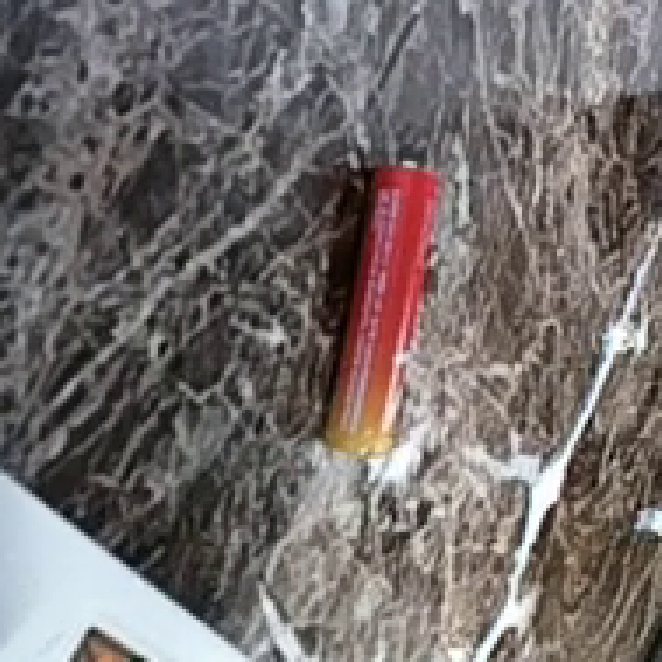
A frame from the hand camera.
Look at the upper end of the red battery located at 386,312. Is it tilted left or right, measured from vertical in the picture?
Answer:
Right
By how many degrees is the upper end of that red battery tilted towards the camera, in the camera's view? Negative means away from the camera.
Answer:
-1
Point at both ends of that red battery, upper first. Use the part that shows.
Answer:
411,167 and 354,455
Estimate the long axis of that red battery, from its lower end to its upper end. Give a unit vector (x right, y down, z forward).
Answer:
(0.19, -0.98, 0.00)
